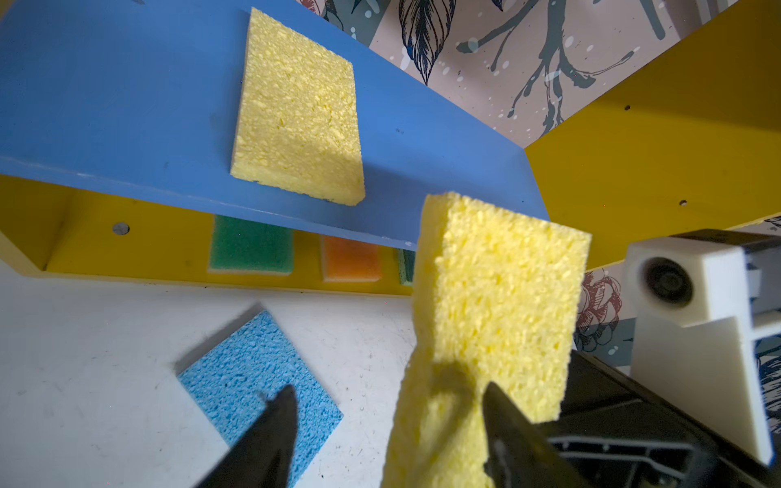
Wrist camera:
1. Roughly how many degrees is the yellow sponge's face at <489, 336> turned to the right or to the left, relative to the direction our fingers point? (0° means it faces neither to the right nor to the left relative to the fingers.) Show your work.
Normal (right, down, forward): (0.37, 0.05, -0.93)
Fingers: (-0.02, -0.47, 0.89)
Result: to the right by 23°
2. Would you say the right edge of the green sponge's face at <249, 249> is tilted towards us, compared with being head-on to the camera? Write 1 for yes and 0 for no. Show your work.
Normal (right, down, forward): (0.58, -0.33, -0.75)
Result: 0
